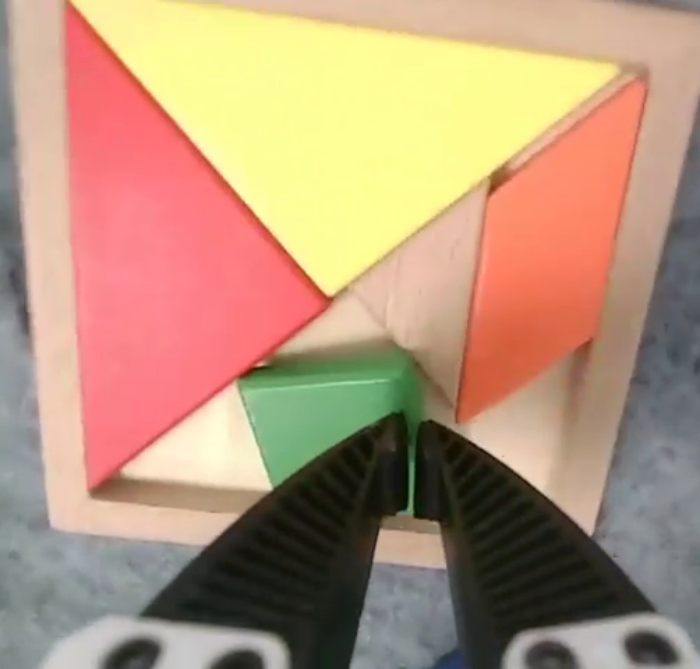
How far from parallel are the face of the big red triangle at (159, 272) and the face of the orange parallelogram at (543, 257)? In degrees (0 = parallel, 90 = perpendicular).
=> 3 degrees
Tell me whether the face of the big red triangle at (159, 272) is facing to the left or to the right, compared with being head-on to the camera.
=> to the left
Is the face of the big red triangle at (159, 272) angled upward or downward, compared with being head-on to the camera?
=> downward
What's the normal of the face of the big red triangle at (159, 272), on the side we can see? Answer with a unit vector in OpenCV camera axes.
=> x=-0.16, y=0.32, z=-0.94
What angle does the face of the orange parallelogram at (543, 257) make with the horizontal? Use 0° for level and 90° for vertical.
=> 1 degree
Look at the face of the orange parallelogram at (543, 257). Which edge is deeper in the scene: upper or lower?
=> the lower edge
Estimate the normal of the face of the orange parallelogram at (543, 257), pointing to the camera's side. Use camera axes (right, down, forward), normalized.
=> x=-0.11, y=0.32, z=-0.94
